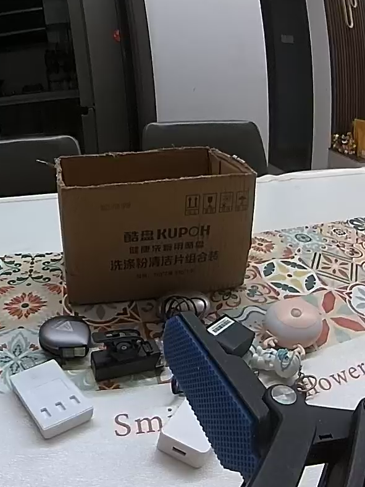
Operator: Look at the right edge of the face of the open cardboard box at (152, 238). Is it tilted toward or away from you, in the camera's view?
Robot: Away.
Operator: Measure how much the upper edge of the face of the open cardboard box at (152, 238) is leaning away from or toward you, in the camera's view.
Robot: 27° toward.
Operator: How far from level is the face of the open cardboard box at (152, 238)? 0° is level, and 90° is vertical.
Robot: 89°.
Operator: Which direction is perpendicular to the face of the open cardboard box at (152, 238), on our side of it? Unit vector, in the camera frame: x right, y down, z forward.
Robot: [0.29, 0.46, -0.84]
